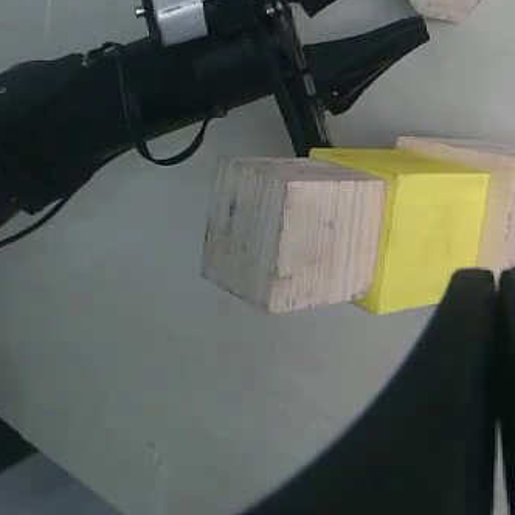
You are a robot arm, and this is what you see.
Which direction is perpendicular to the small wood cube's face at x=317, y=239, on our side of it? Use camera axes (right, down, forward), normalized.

(0.53, 0.17, -0.83)

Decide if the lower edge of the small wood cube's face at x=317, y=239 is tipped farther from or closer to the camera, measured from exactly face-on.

farther

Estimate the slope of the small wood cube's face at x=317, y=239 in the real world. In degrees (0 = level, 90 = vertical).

87°

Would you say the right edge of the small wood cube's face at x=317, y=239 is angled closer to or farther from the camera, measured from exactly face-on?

farther

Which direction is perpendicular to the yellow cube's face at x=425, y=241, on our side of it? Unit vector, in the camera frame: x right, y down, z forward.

(0.55, 0.15, -0.82)

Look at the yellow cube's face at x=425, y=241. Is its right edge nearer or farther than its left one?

farther

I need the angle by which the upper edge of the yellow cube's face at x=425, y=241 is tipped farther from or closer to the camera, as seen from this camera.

11° closer

